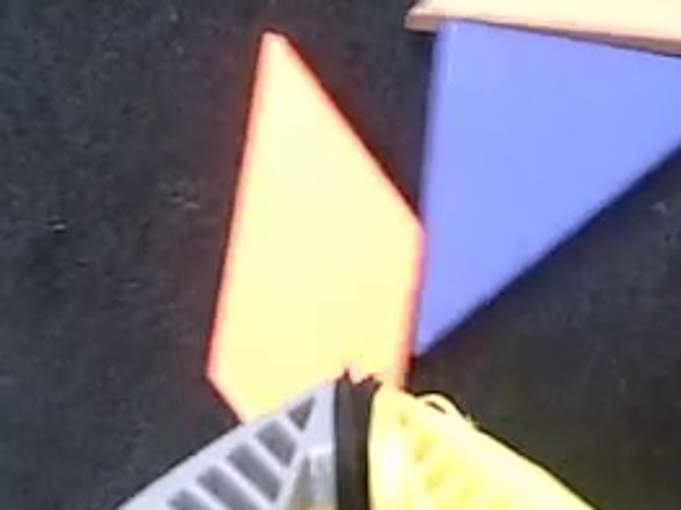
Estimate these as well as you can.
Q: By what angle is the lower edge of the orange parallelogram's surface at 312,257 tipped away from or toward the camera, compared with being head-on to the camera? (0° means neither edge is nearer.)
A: toward by 6°
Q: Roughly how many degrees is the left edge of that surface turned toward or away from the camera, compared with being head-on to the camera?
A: away by 3°
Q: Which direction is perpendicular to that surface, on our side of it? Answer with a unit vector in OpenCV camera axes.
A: x=-0.02, y=-0.10, z=-0.99
